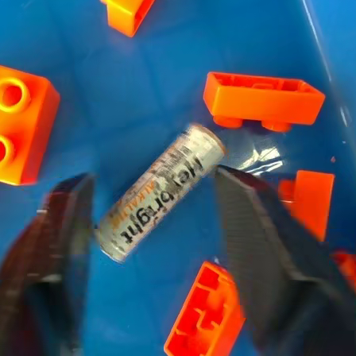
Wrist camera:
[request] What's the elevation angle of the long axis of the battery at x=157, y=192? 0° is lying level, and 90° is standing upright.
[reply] 6 deg
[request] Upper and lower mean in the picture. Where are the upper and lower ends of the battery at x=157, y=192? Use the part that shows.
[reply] x=212, y=133 and x=102, y=250
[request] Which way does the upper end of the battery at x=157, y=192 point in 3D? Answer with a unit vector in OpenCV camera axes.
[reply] [0.68, -0.73, 0.01]
